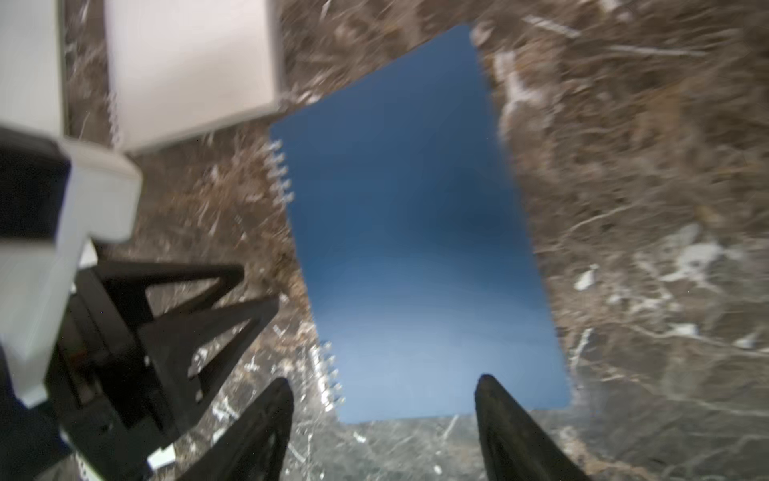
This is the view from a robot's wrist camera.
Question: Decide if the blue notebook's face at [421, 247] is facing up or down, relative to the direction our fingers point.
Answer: Up.

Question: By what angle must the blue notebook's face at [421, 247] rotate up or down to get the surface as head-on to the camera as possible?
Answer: Turn it 4° up.

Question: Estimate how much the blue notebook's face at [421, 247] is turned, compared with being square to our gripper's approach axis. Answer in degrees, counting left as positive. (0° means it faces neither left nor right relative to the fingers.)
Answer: 20

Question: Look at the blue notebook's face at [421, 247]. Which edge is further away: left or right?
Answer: The left edge.

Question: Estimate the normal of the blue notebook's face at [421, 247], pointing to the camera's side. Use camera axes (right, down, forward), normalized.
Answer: (-0.31, 0.05, -0.95)

